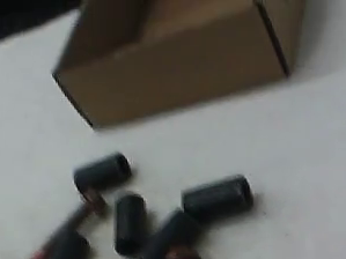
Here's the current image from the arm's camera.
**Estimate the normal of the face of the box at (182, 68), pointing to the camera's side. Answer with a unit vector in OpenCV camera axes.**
(-0.22, 0.65, -0.73)

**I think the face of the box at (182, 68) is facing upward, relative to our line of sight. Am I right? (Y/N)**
N

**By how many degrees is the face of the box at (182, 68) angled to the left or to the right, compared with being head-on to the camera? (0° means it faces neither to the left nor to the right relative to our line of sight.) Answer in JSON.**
{"direction": "left", "degrees": 15}

